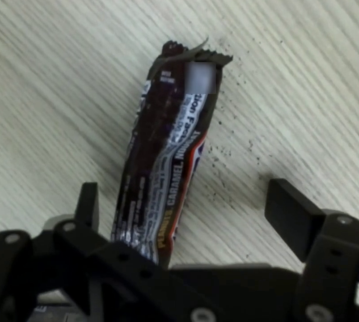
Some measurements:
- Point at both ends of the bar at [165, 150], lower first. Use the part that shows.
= [135, 259] and [196, 36]
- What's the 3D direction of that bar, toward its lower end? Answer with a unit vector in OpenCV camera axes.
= (-0.27, 0.96, 0.12)
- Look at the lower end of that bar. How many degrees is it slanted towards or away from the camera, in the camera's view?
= 7 deg away
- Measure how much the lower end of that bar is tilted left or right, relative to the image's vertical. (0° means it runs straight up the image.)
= 15 deg left
